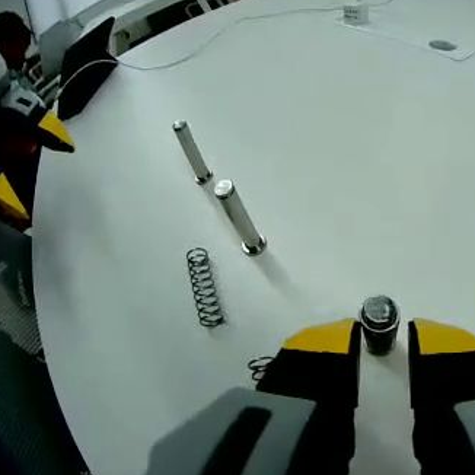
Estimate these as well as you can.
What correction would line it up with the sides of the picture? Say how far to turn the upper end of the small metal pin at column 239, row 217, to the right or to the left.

turn it right by 28°

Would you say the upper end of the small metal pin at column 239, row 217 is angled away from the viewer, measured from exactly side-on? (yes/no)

no

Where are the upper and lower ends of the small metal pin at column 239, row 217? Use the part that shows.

column 220, row 180 and column 259, row 253

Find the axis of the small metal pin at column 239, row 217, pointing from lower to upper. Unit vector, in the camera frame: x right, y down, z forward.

x=-0.34, y=-0.54, z=-0.77

